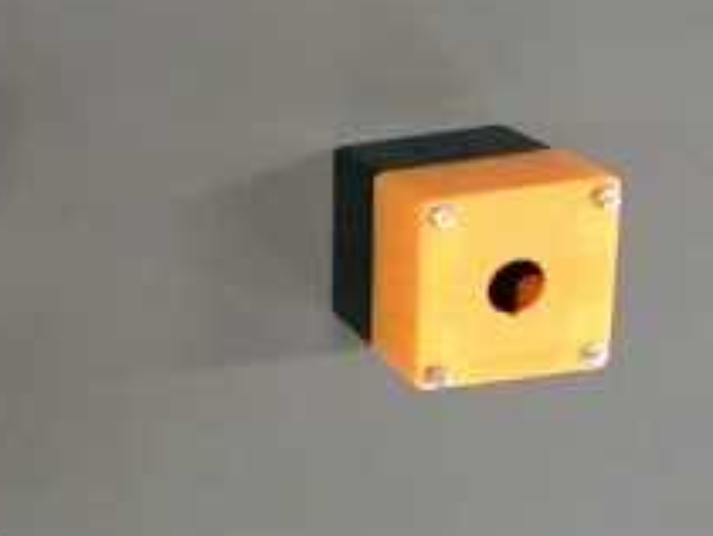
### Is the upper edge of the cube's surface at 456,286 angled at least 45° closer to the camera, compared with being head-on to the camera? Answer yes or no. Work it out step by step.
Normal (right, down, forward): (0.44, 0.36, -0.82)
Result: No.

